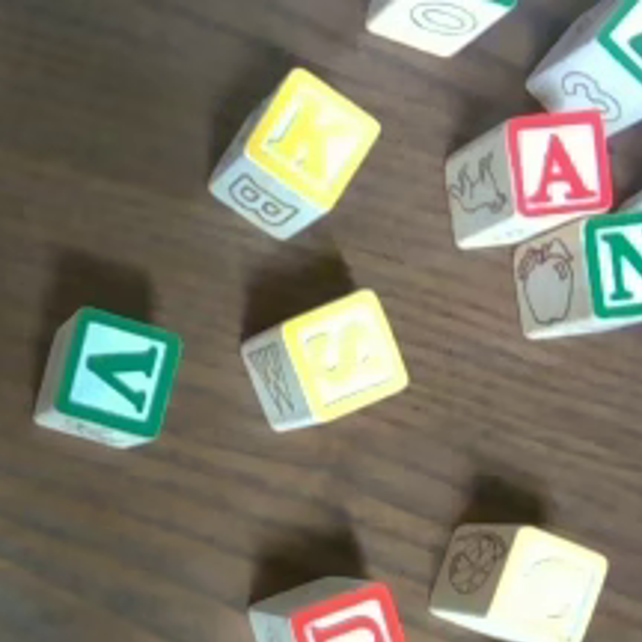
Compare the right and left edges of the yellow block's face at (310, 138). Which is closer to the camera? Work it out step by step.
Normal (right, down, forward): (0.41, -0.17, -0.89)
Result: the left edge
